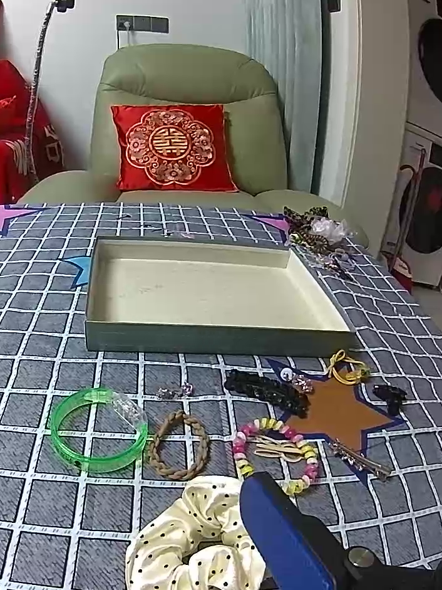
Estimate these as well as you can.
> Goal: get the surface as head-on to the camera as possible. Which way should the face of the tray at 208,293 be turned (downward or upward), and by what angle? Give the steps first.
Normal (right, down, forward): [0.17, -0.85, -0.49]
Result: Turn it downward by 60 degrees.
